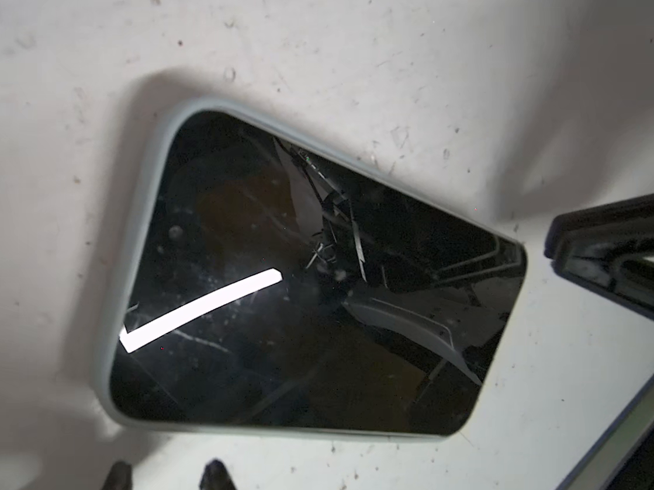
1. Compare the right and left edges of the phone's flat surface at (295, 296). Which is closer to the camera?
left
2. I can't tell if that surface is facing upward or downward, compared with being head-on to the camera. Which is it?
down
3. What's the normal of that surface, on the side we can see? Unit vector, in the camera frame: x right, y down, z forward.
(0.69, 0.17, -0.70)
